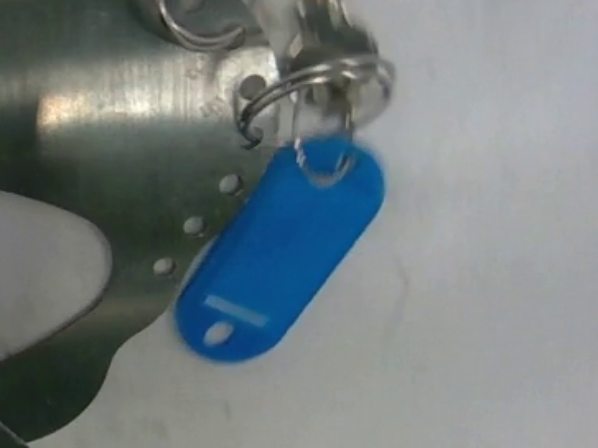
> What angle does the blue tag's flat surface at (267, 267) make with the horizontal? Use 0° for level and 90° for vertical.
4°.
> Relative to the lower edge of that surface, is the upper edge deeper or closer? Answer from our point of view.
Closer.
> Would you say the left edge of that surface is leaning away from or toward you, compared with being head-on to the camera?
Toward.
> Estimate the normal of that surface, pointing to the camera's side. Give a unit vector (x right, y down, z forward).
(0.31, 0.39, -0.87)
